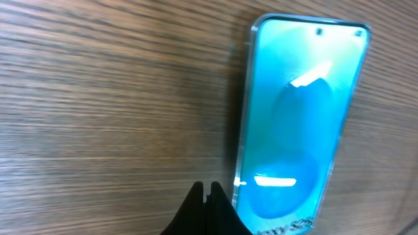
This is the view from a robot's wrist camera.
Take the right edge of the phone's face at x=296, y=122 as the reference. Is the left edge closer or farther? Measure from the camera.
Closer
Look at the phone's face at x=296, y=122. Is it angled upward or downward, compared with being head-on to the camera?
Downward
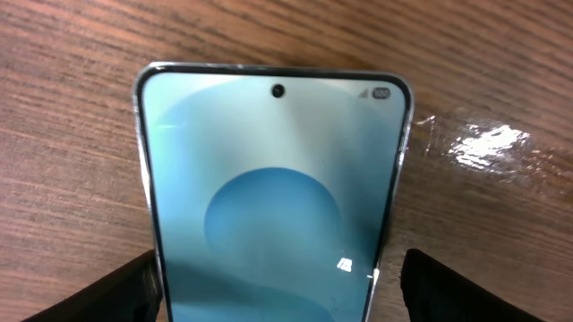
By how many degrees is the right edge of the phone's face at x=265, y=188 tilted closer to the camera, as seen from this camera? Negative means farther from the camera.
0
